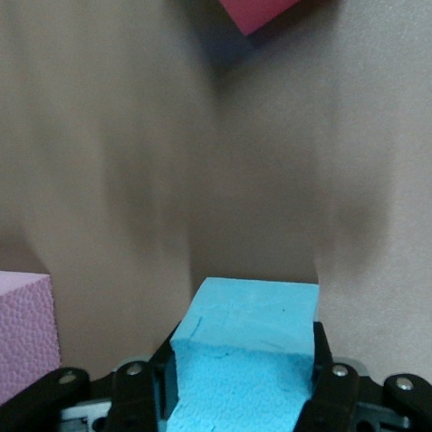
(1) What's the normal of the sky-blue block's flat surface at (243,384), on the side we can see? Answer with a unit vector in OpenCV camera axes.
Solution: [-0.23, 0.15, -0.96]
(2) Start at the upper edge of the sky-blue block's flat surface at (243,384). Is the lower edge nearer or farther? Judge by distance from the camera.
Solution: Farther.
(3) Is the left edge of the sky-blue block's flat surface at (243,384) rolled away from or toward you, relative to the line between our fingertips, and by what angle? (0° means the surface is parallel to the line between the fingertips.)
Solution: Away from me by 4 deg.
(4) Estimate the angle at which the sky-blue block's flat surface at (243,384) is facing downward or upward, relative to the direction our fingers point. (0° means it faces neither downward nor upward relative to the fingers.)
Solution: Downward by 4 deg.
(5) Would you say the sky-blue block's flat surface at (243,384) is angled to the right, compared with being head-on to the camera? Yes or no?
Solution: No.
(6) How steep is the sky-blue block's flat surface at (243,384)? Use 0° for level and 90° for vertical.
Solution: 4 deg.
